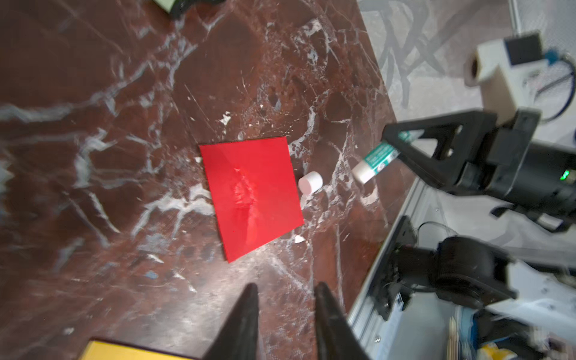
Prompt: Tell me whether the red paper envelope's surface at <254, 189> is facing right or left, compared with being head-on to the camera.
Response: right

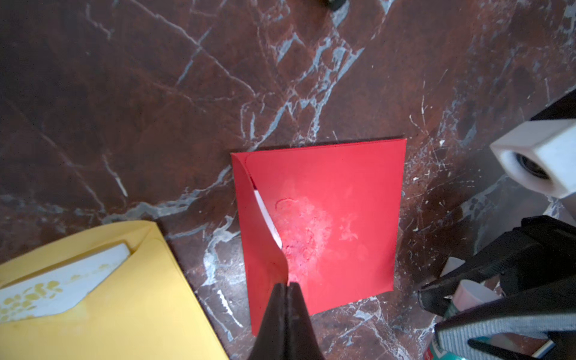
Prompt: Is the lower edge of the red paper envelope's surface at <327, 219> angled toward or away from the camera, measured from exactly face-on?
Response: away from the camera

